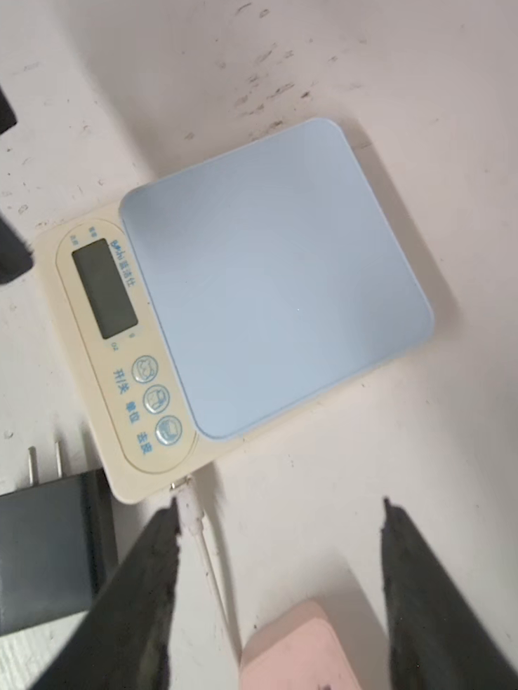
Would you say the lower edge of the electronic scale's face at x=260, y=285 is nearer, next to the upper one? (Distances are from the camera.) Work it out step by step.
Normal (right, down, forward): (0.01, -0.14, -0.99)
Result: yes

